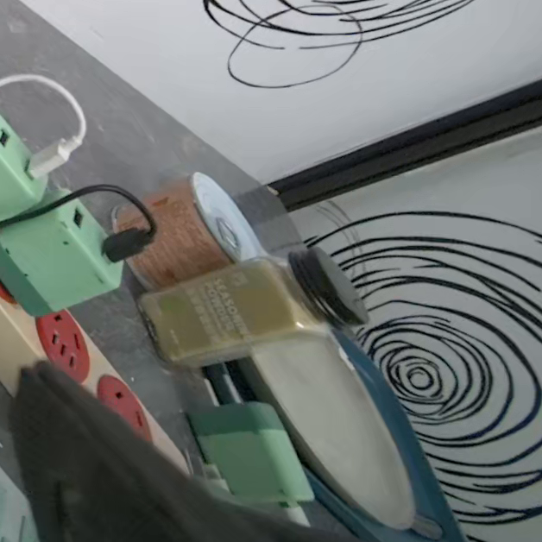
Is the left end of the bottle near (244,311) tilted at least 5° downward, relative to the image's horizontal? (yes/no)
yes
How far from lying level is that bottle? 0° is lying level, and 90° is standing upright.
88°
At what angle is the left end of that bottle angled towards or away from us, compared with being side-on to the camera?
15° away from us
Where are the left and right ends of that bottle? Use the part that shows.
(152,338) and (349,280)
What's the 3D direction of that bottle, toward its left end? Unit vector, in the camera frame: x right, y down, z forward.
[-0.87, 0.44, 0.22]
